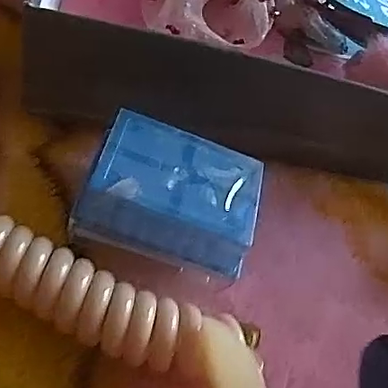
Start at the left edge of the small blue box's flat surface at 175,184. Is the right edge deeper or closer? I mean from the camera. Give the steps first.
Normal (right, down, forward): [0.35, -0.52, -0.78]
Result: Deeper.
